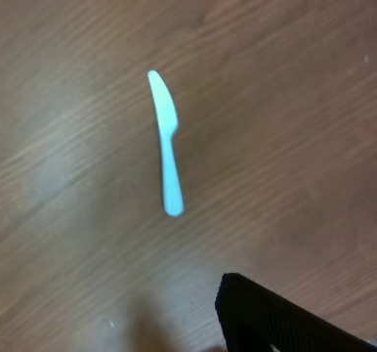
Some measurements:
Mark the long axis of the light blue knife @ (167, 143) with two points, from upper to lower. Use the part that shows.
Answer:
(160, 69) and (174, 216)
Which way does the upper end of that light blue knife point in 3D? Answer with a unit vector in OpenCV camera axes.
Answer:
x=-0.08, y=-0.99, z=-0.11
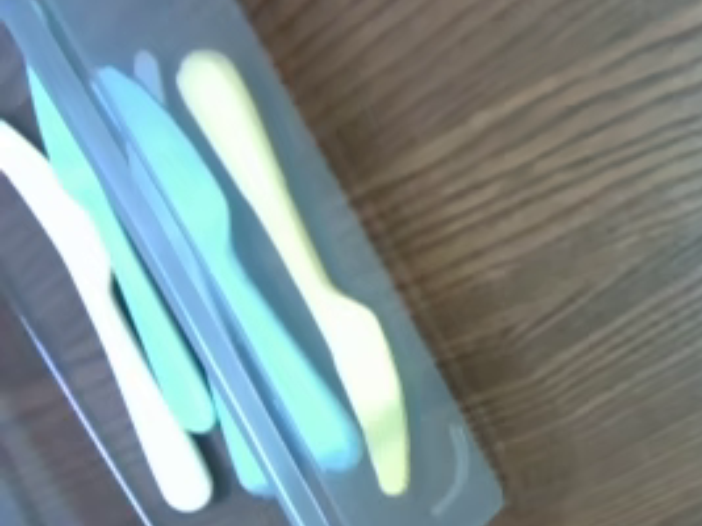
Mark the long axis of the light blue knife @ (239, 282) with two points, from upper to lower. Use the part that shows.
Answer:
(119, 65) and (343, 472)
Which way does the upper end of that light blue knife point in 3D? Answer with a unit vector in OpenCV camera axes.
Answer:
x=-0.41, y=-0.89, z=0.22
